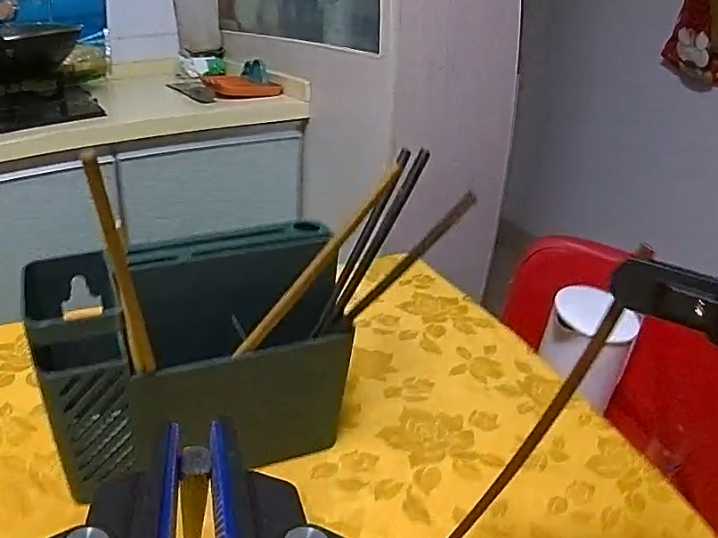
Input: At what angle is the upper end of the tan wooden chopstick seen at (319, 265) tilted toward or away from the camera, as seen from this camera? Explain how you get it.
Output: Ends: upper (398, 169); lower (236, 359)
Axis, lower to upper (right, down, forward): [0.66, -0.74, -0.15]
Result: Toward by 12°.
